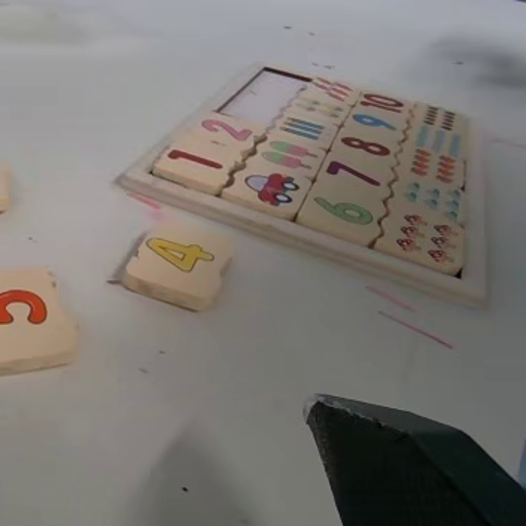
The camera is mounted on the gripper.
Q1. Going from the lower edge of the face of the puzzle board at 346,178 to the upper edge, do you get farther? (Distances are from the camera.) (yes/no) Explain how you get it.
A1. Normal (right, down, forward): [0.30, -0.81, -0.50]
Result: yes

